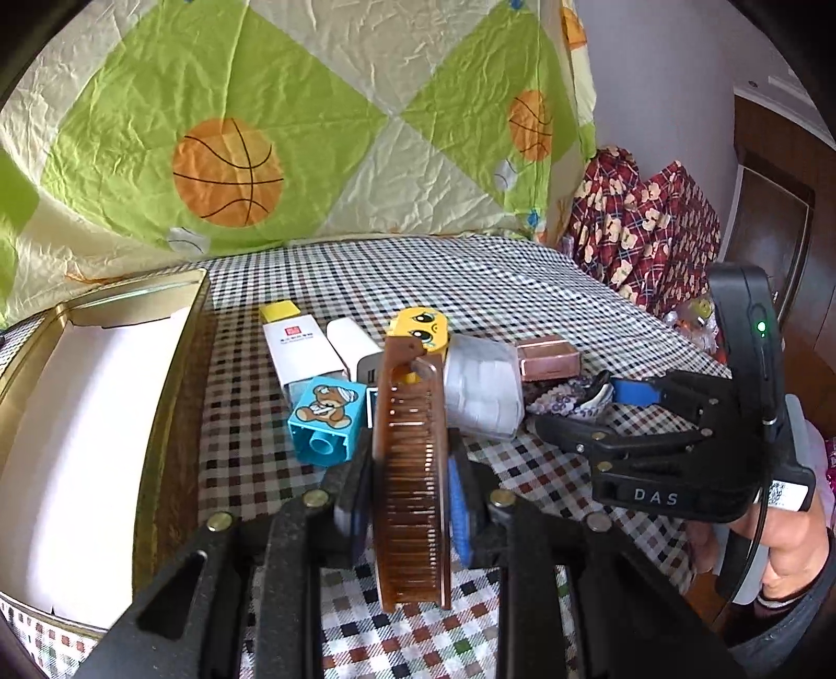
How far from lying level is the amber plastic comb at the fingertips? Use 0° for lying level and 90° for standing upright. 29°.
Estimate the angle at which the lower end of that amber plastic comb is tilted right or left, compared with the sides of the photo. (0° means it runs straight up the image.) 0°.
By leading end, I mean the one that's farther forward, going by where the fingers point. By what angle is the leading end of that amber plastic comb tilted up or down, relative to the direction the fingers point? 49° up.
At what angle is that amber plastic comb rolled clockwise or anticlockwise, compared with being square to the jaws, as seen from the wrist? 1° clockwise.
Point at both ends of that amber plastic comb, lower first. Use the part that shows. column 409, row 613 and column 412, row 336
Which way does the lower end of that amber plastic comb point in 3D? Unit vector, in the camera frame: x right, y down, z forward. (0.00, 0.88, -0.48)
